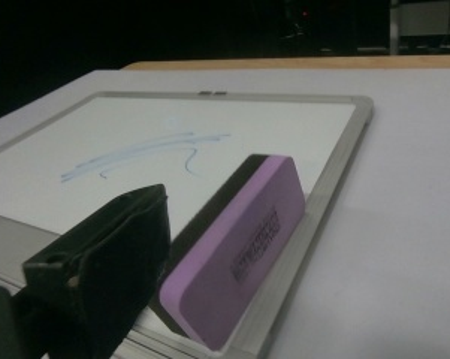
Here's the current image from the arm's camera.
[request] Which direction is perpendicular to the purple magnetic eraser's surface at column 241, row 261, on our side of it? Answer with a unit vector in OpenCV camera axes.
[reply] (0.74, 0.08, -0.67)
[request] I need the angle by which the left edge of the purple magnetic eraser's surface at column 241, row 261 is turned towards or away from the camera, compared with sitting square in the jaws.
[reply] towards by 59°
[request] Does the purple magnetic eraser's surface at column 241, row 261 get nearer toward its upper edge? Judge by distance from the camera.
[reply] yes
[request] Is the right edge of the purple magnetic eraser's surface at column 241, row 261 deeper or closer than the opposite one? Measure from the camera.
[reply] deeper
